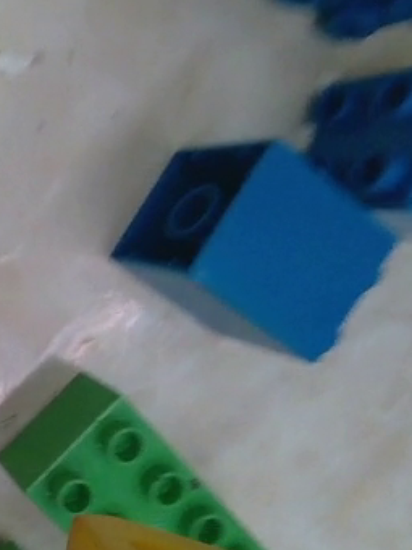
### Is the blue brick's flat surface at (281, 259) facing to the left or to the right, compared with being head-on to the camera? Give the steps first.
Normal (right, down, forward): (0.58, 0.19, -0.80)
Result: Right.

